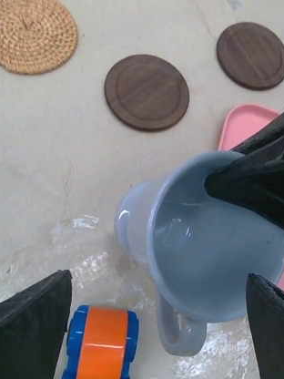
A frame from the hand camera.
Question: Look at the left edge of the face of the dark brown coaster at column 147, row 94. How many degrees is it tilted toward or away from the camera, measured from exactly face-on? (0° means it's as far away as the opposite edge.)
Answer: toward by 9°

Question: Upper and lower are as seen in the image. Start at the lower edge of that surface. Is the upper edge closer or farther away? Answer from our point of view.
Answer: farther away

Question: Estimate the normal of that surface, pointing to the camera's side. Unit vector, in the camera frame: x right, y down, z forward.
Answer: [0.12, -0.32, -0.94]

